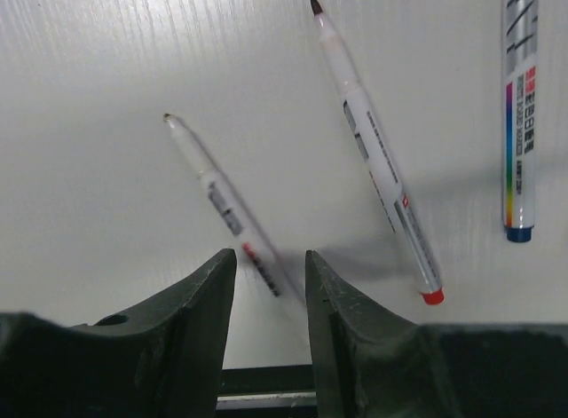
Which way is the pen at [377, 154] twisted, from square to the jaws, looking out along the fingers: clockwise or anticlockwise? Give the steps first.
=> Ends: upper [311, 0]; lower [438, 303]
Axis, lower to upper (right, down, forward): (-0.44, -0.88, -0.19)
Fingers: (0.01, -0.75, 0.66)
Result: anticlockwise
